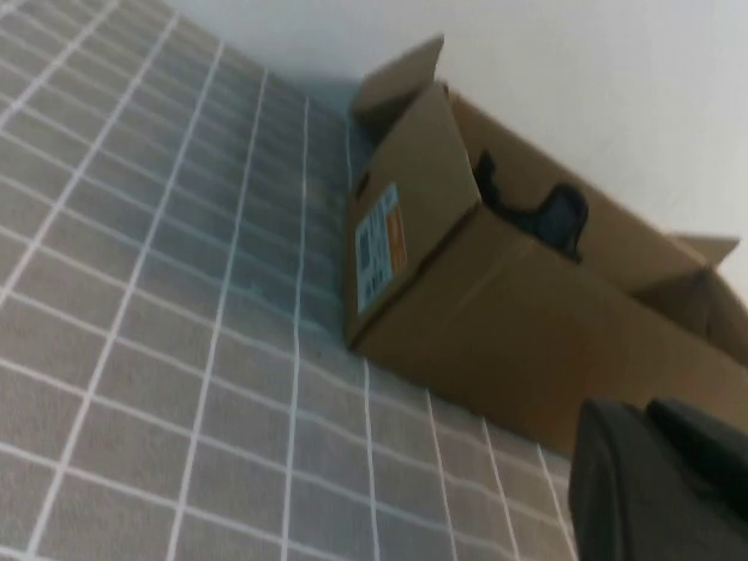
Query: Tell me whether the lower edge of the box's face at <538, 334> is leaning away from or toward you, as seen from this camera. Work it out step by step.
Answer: Normal (right, down, forward): x=0.02, y=0.60, z=-0.80
Result: away
